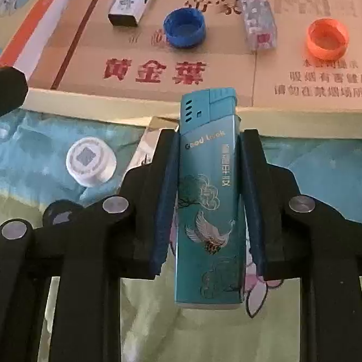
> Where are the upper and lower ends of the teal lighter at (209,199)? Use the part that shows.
(210,88) and (207,308)
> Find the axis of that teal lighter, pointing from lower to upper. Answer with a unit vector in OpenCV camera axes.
[0.04, -0.98, 0.20]
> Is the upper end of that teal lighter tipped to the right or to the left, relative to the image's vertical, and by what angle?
to the right by 1 deg
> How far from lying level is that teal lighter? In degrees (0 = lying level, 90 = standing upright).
9 deg
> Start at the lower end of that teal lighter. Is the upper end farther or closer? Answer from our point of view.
farther
